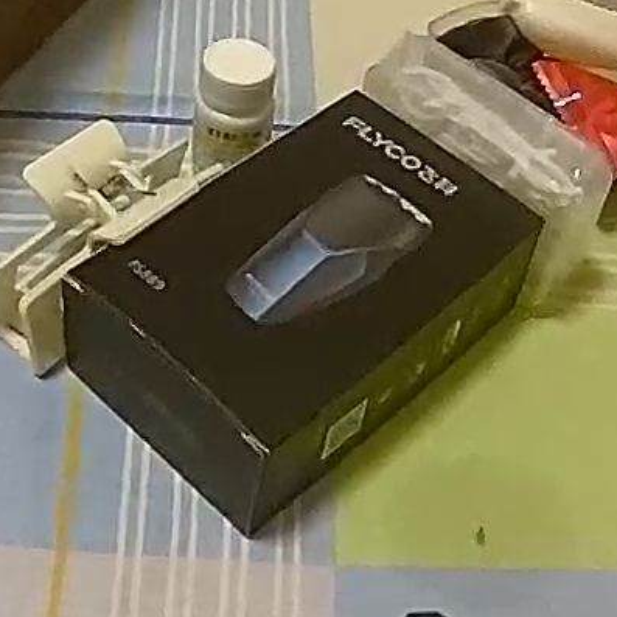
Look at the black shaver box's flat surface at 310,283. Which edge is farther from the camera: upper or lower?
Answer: upper
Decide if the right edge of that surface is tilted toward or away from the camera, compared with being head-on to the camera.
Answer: away
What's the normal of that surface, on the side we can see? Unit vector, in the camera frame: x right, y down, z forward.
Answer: x=0.16, y=-0.64, z=-0.75
